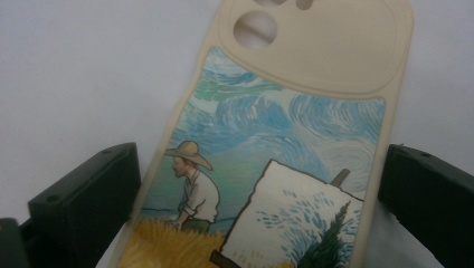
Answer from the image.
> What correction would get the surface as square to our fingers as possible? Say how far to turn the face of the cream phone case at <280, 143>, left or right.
turn it right by 2°
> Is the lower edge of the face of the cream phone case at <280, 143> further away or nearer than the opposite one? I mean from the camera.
nearer
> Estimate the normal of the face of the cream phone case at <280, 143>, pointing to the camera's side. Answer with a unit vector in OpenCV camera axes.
[-0.03, -0.24, -0.97]
